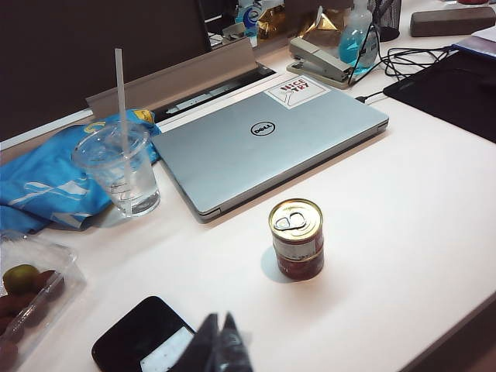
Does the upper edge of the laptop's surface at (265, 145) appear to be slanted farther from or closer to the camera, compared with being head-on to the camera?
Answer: Farther.
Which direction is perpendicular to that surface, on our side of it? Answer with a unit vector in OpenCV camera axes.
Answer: [-0.17, -0.73, -0.66]
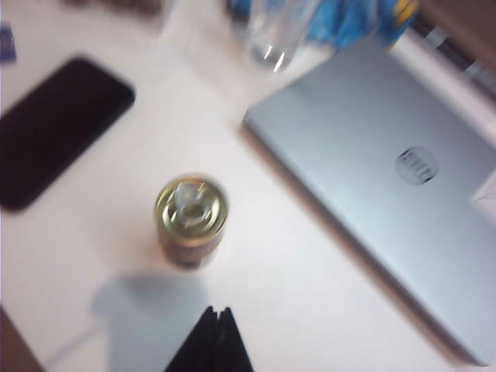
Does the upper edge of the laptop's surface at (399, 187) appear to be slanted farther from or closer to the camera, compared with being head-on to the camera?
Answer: Farther.
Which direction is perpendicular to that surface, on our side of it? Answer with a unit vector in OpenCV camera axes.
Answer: [0.16, -0.43, -0.89]
